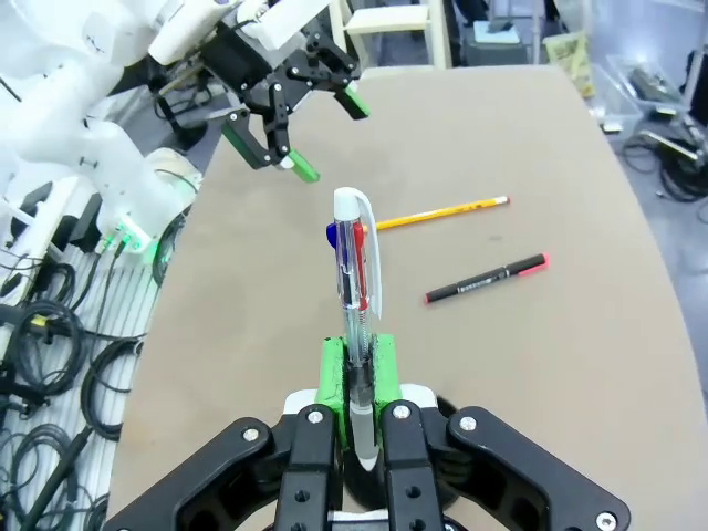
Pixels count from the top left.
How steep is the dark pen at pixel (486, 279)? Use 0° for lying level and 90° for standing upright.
0 degrees.

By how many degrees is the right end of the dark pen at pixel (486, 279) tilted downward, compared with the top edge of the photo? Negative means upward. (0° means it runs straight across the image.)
-18

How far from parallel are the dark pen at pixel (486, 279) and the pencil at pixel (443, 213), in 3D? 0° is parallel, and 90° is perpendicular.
6 degrees.

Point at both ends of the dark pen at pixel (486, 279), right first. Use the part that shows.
(549, 258) and (424, 298)

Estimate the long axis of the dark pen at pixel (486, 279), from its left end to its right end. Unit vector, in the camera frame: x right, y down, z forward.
[0.96, -0.29, -0.05]

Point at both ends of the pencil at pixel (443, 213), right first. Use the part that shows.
(509, 199) and (377, 227)

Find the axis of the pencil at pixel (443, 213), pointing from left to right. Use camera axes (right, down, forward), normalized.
[0.97, -0.21, -0.12]

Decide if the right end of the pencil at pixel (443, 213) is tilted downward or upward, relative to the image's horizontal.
Up.

